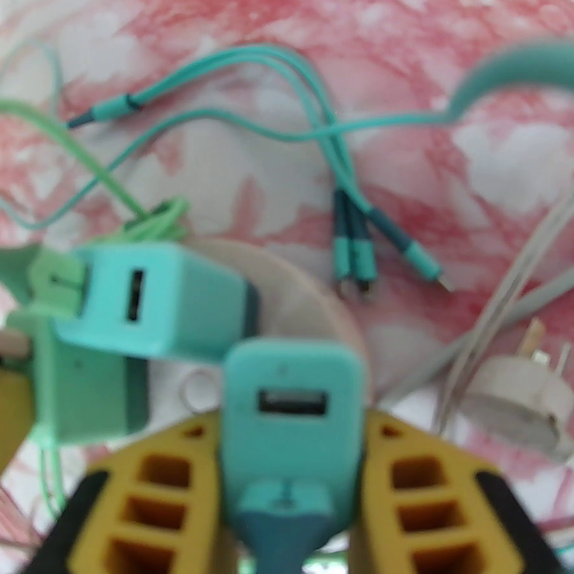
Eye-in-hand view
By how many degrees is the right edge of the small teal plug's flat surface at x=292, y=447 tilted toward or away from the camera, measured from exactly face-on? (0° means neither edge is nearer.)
2° toward.
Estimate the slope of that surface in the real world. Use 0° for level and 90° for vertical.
15°.
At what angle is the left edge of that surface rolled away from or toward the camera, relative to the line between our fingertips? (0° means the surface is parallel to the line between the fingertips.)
1° away.
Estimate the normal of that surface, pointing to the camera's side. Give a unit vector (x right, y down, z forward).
(-0.05, -0.12, -0.99)
